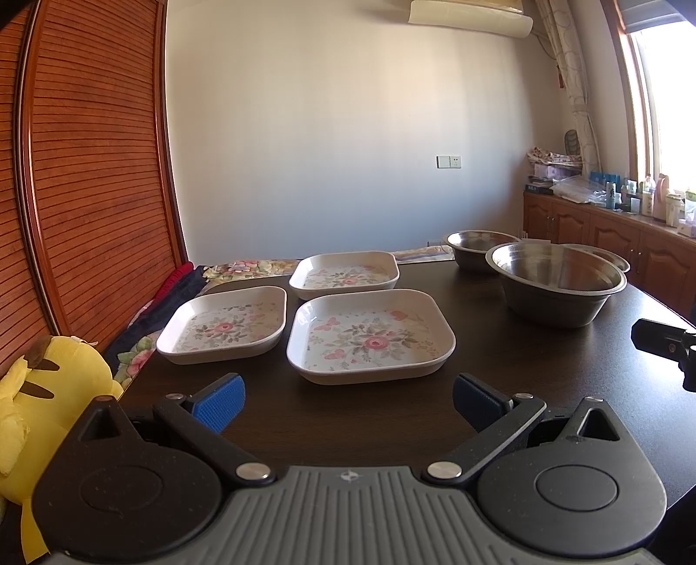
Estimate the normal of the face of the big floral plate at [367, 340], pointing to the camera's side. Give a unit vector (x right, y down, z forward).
x=-0.10, y=-0.92, z=-0.38
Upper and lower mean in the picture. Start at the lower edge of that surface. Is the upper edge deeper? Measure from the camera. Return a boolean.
true
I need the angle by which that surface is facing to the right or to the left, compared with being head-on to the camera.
7° left
